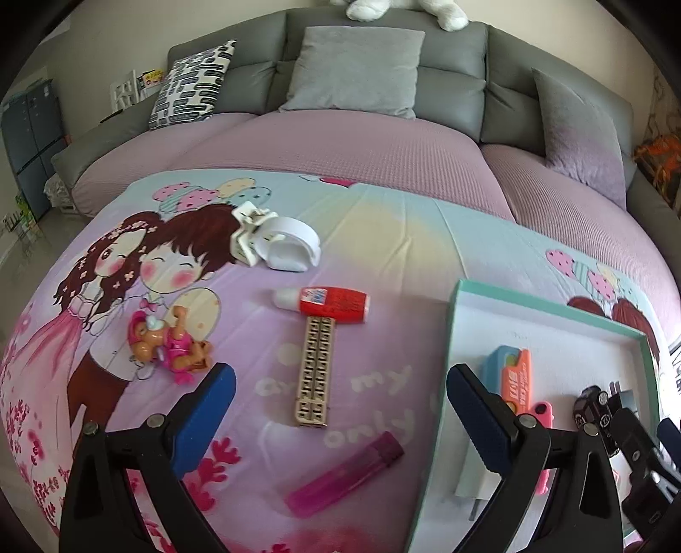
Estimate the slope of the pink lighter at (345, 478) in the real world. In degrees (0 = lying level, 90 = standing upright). 1 degree
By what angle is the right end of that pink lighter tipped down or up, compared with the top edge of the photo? 33 degrees up
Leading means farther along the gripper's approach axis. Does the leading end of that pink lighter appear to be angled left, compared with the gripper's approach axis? no
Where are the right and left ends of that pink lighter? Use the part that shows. (397, 440) and (290, 510)
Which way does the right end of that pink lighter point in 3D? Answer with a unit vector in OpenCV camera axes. x=0.82, y=-0.44, z=0.38
